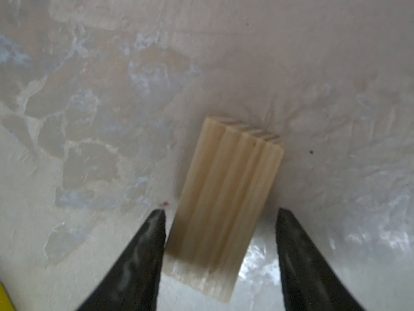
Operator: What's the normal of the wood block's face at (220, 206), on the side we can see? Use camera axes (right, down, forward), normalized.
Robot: (-0.22, 0.29, -0.93)
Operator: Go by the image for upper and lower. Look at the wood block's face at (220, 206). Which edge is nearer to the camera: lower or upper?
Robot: upper
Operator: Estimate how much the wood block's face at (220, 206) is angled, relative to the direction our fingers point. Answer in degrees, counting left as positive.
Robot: 11
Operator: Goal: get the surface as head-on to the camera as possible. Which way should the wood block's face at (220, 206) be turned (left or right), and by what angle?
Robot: turn it 11 degrees right
